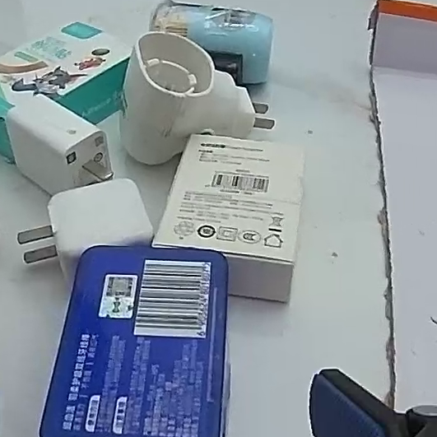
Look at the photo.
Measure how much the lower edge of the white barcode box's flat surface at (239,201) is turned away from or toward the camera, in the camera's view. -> 47 degrees toward.
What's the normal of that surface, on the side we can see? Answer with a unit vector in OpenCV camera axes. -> (-0.01, -0.71, -0.70)
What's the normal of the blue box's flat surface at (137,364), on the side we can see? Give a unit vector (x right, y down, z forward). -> (-0.01, -0.72, -0.69)
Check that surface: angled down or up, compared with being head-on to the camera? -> Up.
